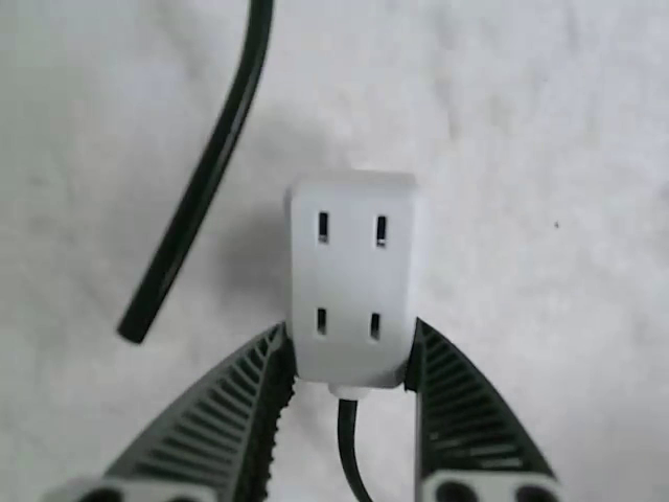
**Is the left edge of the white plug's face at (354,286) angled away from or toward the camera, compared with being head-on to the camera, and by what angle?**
Away by 3 degrees

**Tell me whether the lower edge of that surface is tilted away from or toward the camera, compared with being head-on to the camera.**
Away

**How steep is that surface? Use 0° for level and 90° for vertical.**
13 degrees

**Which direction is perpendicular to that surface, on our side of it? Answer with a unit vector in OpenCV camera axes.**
[-0.09, 0.35, -0.93]

